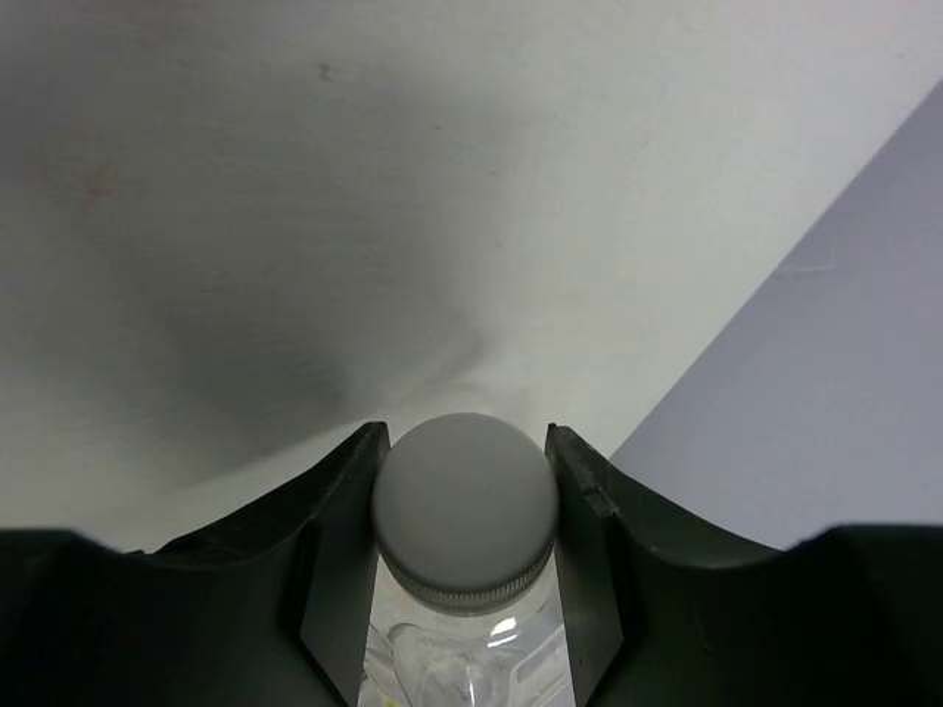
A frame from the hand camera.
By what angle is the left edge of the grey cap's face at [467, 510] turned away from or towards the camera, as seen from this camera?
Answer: Towards by 2 degrees
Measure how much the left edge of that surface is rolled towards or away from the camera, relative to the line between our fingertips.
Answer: Towards by 3 degrees
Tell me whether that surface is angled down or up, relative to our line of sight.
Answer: Up
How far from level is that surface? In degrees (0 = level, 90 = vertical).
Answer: 88 degrees
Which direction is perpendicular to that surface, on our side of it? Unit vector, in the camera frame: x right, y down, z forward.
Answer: (0.03, -0.60, -0.80)
